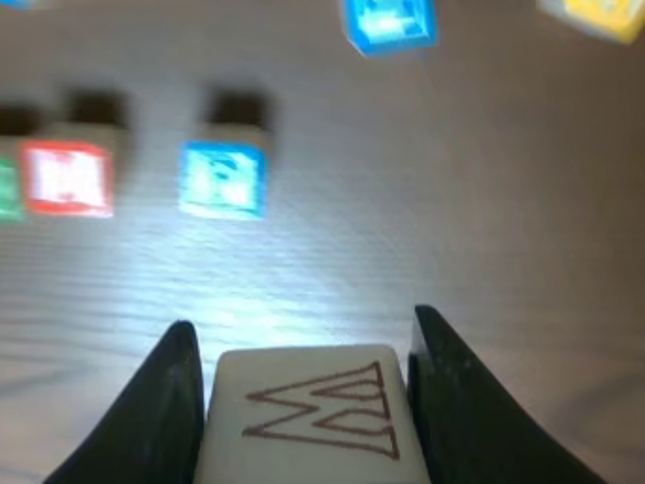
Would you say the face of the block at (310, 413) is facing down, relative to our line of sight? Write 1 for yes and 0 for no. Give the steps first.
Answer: Normal (right, down, forward): (-0.05, -0.90, -0.44)
Result: 0
